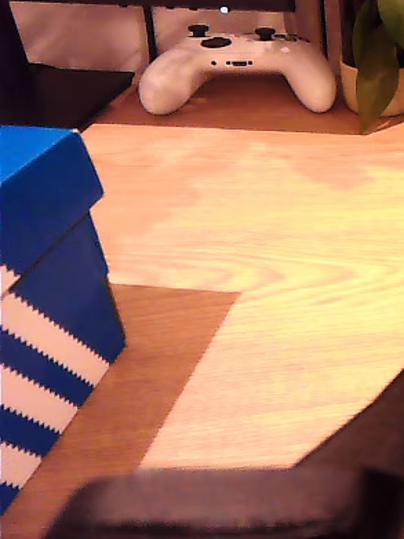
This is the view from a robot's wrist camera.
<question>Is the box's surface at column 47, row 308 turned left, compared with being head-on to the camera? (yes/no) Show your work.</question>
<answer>Normal (right, down, forward): (0.92, 0.16, -0.34)
Result: No</answer>
